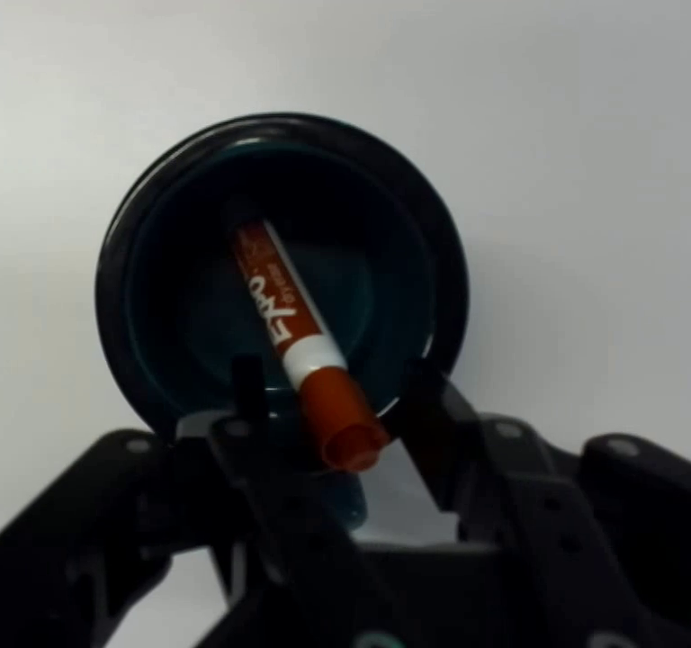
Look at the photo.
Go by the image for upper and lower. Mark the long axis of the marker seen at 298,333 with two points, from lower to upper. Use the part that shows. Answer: 362,470 and 235,200
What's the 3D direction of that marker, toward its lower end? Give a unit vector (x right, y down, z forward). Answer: (0.36, 0.66, -0.66)
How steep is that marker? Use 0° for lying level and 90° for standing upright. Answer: 47°.
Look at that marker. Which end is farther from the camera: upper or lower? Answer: Upper.
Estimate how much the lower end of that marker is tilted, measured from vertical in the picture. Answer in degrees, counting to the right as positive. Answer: 25
